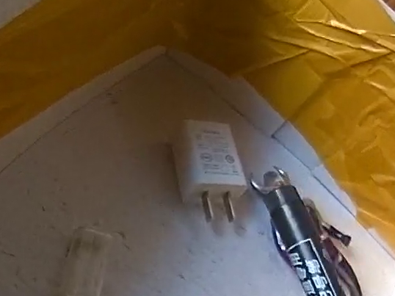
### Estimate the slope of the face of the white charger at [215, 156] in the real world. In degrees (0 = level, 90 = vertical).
4°

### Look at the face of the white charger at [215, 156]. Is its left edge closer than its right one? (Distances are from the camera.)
yes

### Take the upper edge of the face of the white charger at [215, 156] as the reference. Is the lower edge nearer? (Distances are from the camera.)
yes

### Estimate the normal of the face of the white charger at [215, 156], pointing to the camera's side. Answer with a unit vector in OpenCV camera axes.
(0.34, -0.59, -0.73)

